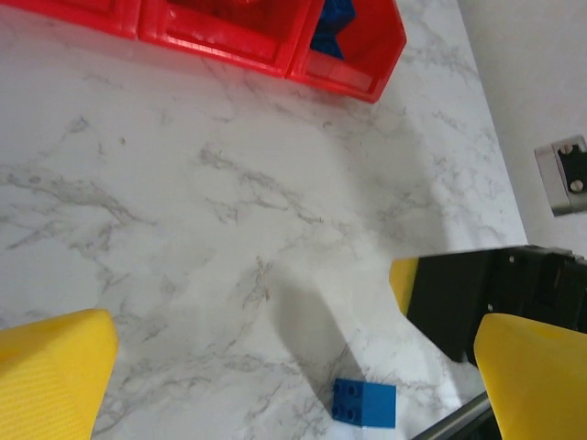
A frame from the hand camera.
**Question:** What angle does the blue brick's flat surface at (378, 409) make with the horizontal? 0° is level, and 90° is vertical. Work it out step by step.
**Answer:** Normal (right, down, forward): x=0.56, y=-0.26, z=-0.79
Up: x=0.58, y=-0.25, z=-0.77
Result: 2 degrees

